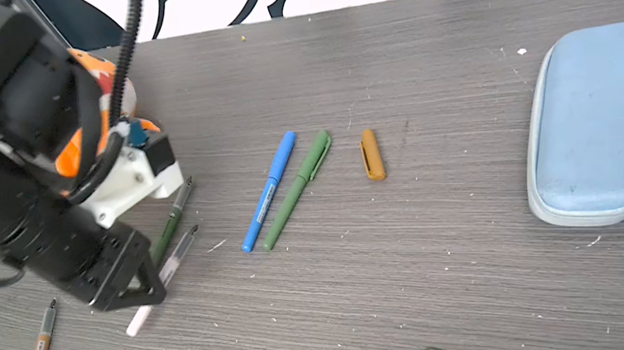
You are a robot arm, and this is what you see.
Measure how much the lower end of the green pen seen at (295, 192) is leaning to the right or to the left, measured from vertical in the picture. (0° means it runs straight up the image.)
29 degrees left
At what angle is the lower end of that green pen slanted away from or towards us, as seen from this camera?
24 degrees towards
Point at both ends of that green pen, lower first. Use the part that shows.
(264, 249) and (328, 132)
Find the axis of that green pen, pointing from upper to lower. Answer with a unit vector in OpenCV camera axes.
x=-0.46, y=0.77, z=-0.44
